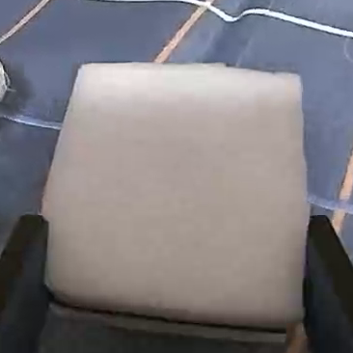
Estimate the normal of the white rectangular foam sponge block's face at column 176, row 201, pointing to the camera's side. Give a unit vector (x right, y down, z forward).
x=-0.09, y=-0.46, z=-0.88
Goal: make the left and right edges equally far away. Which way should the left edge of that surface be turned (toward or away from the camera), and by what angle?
Turn it 6° toward the camera
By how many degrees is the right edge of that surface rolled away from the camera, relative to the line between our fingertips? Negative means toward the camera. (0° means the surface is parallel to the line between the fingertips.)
-6
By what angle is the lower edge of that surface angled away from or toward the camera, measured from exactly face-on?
25° toward
